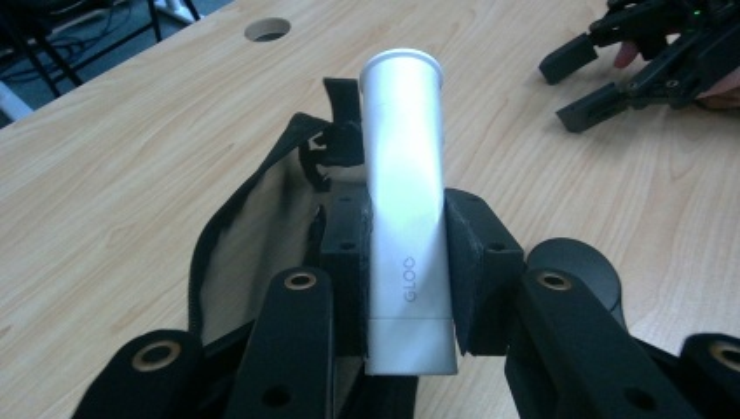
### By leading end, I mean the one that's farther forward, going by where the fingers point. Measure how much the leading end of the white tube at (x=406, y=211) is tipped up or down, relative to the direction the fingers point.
52 deg up.

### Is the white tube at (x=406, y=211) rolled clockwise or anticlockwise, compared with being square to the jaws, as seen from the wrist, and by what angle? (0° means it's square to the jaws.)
2 deg anticlockwise.

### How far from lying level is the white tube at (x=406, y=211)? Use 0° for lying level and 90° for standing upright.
16 deg.

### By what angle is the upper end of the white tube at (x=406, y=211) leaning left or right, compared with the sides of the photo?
3 deg left.

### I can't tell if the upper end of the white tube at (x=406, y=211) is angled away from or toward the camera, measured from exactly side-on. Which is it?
Away.

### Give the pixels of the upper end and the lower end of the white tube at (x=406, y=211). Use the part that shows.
(x=396, y=49) and (x=415, y=374)

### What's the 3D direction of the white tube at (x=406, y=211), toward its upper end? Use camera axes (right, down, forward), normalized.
x=-0.02, y=-0.94, z=0.35

